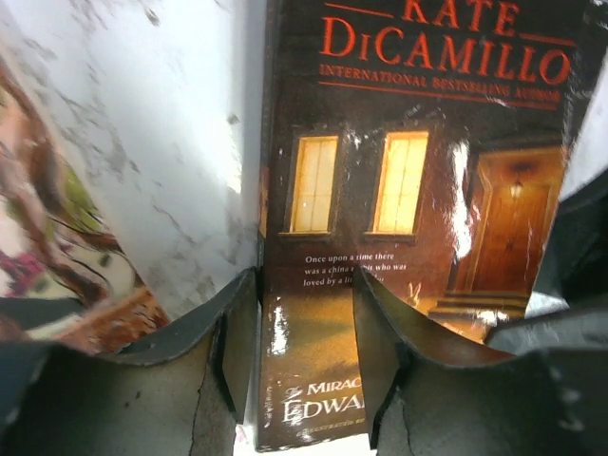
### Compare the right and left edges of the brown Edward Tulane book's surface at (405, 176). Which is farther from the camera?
right

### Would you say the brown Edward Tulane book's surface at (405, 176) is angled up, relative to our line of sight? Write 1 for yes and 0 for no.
0

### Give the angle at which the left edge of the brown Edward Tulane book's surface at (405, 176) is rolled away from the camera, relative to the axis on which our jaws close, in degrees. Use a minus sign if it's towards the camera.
-15

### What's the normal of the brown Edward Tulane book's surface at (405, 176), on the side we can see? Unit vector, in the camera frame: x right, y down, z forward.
x=0.23, y=0.32, z=-0.92

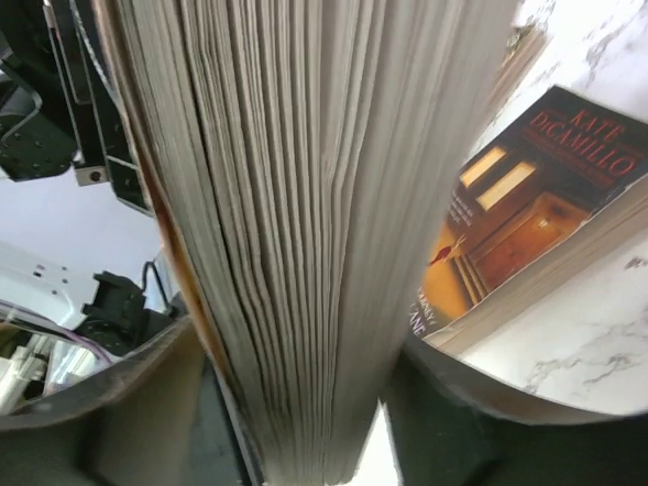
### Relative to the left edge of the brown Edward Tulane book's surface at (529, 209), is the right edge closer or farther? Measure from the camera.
closer

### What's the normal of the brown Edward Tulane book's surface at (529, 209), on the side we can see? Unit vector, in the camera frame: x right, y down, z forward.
x=-0.72, y=-0.54, z=-0.43

